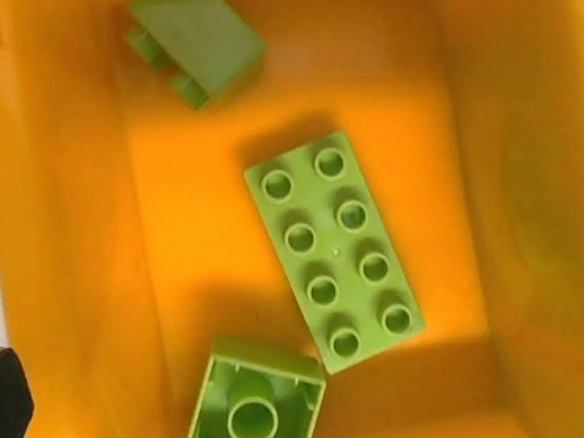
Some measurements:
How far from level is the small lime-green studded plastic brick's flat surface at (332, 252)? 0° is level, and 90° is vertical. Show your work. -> Normal (right, down, forward): (0.04, 0.06, -1.00)
Up: (0.04, 0.07, -1.00)
Result: 1°
